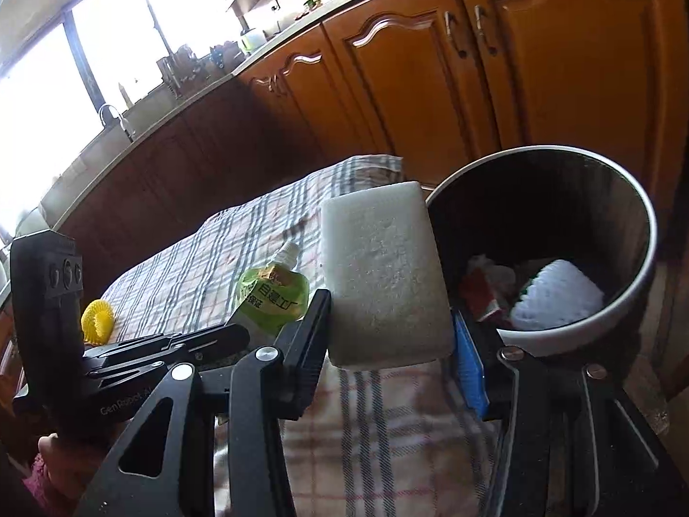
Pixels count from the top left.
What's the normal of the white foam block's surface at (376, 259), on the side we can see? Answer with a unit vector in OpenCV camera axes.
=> x=-0.33, y=-0.44, z=-0.84
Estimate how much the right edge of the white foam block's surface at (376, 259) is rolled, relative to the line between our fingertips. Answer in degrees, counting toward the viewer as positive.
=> 13
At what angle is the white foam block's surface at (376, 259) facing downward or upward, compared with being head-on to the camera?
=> upward by 27°
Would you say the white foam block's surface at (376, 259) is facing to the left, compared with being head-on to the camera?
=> yes
